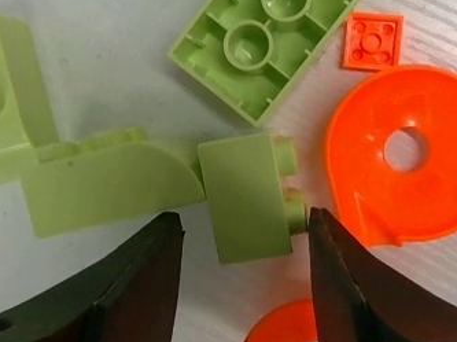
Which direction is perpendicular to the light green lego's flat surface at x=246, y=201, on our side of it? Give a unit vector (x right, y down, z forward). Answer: x=-0.19, y=0.16, z=-0.97
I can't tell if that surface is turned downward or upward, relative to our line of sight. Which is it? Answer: Downward.
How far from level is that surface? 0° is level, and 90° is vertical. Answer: 3°.
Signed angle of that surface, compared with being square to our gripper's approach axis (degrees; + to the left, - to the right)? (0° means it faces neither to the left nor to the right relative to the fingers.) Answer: 10
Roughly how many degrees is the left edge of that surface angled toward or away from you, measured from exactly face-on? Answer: Away from me by 9°.
